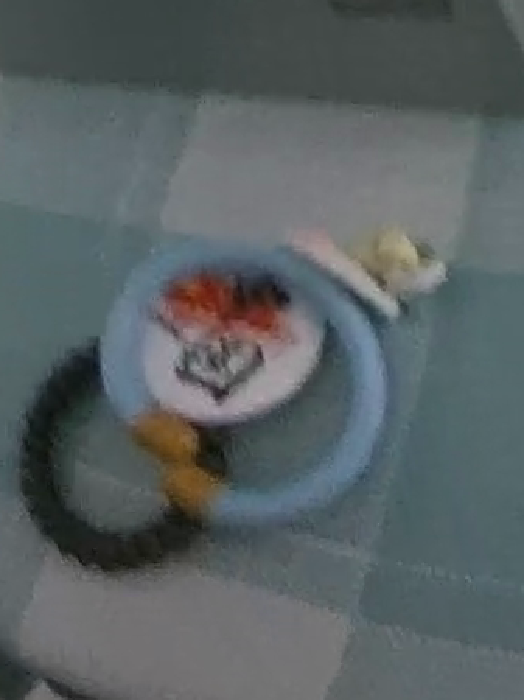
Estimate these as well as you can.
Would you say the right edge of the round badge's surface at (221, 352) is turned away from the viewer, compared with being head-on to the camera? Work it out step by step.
Normal (right, down, forward): x=-0.20, y=-0.36, z=-0.91
Result: No.

